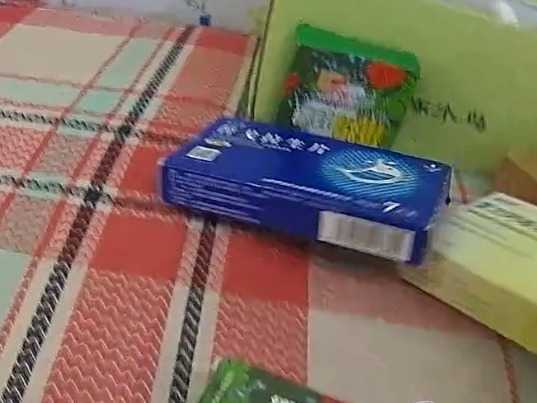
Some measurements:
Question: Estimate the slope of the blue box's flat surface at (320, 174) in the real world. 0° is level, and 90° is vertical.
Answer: 9 deg.

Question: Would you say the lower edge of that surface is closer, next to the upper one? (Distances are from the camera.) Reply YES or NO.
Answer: YES

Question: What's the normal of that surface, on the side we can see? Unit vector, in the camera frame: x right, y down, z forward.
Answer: [0.05, -0.81, -0.58]

